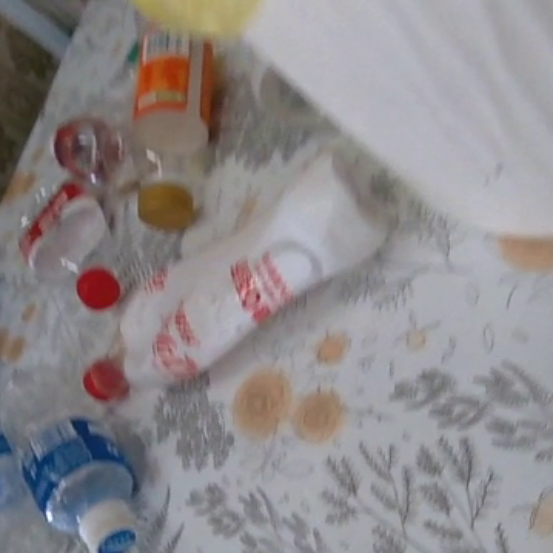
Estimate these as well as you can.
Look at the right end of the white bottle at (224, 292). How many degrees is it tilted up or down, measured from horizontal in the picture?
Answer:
36° up
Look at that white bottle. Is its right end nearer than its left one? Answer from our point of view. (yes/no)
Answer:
yes
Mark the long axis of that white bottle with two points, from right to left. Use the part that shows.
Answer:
(368, 188) and (88, 391)
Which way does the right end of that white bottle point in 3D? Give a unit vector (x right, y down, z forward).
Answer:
(0.73, -0.50, -0.46)
